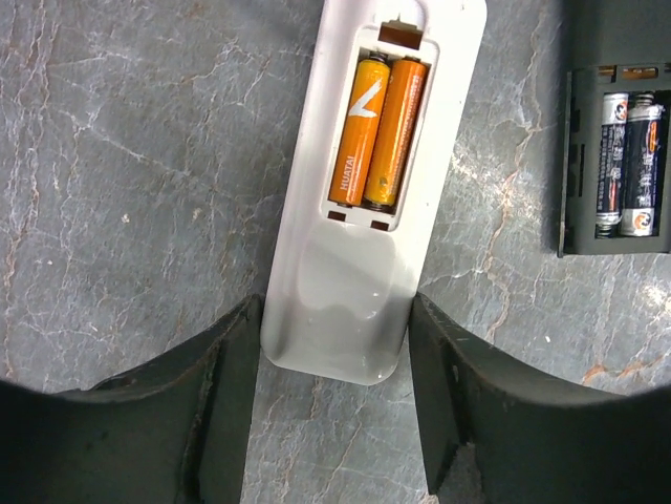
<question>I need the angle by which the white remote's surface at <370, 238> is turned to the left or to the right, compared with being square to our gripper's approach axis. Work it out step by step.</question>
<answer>Normal (right, down, forward): (0.00, 0.19, -0.98)
Fingers: (0.00, -0.76, 0.65)
Result: Right by 1 degree</answer>
